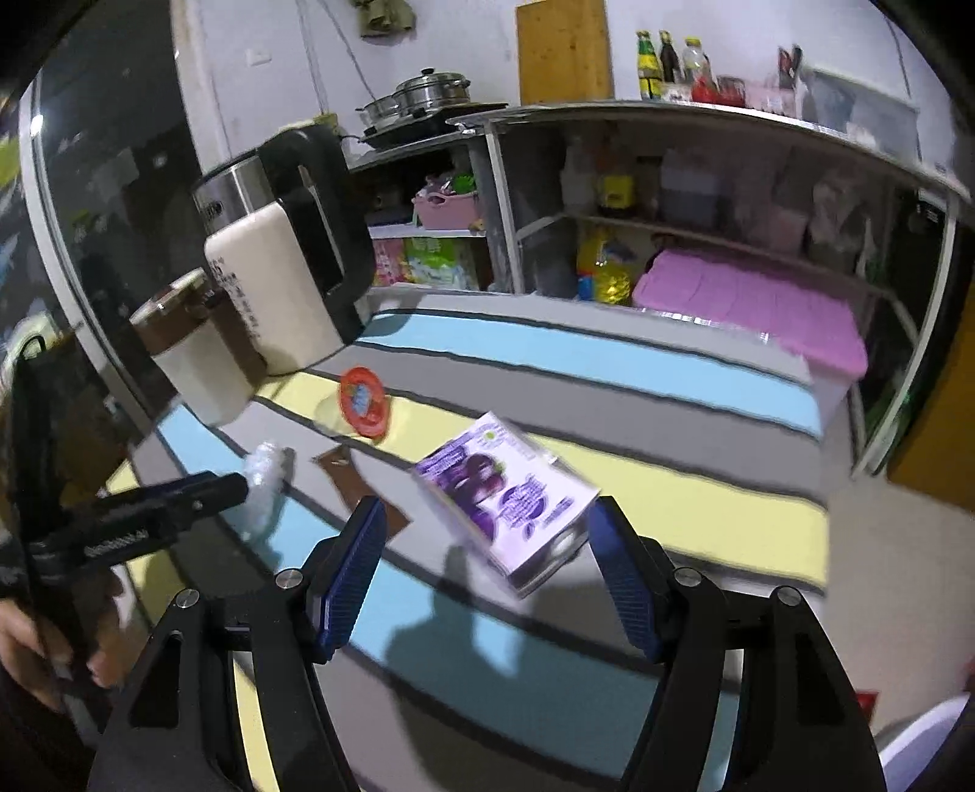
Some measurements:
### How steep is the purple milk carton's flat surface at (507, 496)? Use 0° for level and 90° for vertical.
1°

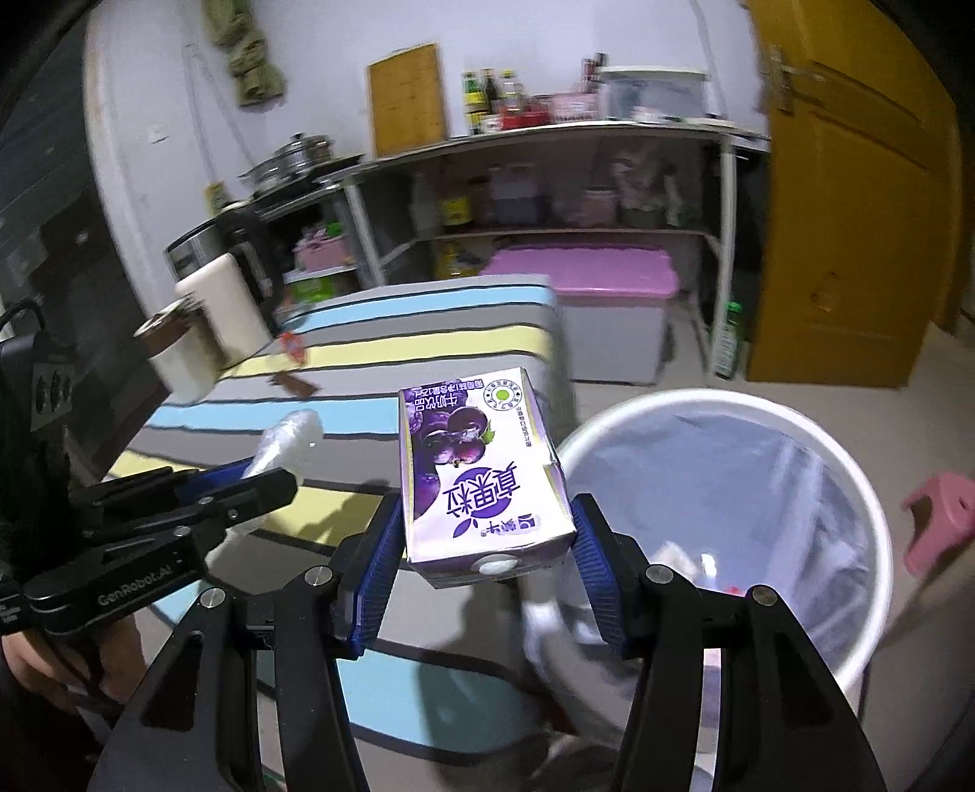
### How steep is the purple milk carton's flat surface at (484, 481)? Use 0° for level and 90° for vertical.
13°

